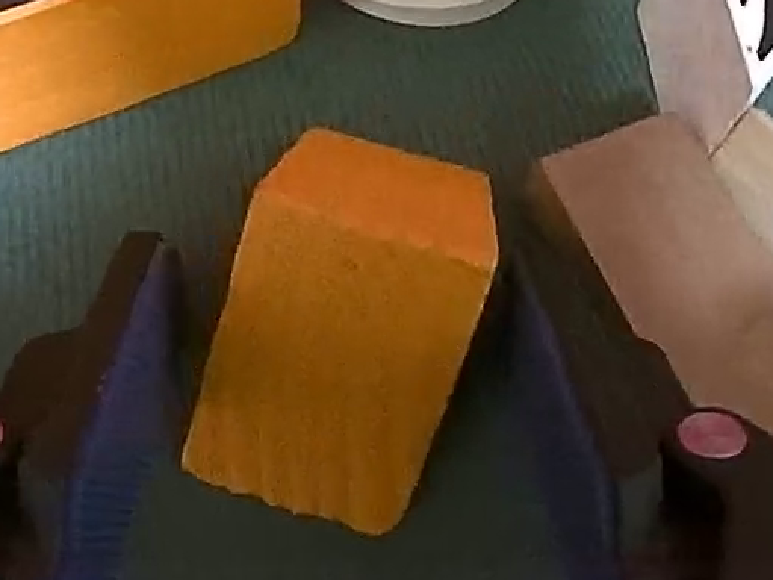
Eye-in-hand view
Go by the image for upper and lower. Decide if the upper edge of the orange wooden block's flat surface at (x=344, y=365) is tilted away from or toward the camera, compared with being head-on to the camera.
Toward the camera.

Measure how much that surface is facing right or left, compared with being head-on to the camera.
Left by 11°.

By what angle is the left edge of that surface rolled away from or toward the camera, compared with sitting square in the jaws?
Away from the camera by 11°.

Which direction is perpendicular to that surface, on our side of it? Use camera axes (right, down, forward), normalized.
x=-0.13, y=0.38, z=-0.91

